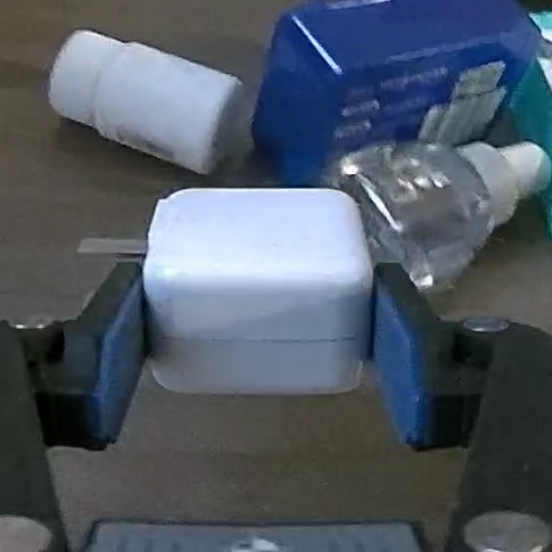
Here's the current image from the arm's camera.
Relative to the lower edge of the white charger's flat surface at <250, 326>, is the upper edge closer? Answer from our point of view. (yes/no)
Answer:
Yes
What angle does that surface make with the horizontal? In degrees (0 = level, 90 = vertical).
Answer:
69 degrees
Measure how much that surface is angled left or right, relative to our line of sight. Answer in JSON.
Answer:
{"direction": "left", "degrees": 5}
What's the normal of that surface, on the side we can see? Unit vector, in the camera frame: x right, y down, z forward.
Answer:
(-0.05, 0.47, -0.88)
